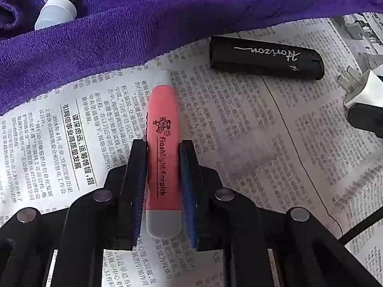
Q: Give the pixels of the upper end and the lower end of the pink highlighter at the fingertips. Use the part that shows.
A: (161, 70) and (165, 238)
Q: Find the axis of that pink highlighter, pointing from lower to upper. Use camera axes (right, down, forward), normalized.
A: (-0.06, -0.98, 0.19)
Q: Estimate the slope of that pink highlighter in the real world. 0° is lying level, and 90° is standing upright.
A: 3 deg.
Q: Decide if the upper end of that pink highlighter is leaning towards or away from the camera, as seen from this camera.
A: Away from the camera.
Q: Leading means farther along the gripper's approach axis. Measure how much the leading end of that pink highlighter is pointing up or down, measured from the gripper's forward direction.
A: Up by 50 deg.
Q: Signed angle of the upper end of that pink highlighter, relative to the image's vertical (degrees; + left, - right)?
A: 1
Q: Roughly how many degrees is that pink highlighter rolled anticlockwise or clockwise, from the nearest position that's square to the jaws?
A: Anticlockwise by 2 deg.
